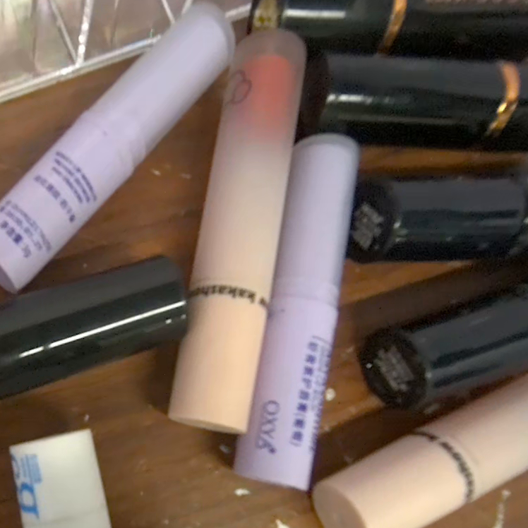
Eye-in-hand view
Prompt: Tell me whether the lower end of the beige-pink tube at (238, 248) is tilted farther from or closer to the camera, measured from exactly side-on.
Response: Closer

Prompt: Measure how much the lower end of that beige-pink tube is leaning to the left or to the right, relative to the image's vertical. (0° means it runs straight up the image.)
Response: Left by 10°

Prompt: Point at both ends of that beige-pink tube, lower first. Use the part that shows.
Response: (208, 428) and (276, 29)

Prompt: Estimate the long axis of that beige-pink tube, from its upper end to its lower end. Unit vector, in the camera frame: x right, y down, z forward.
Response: (-0.12, 0.91, -0.39)

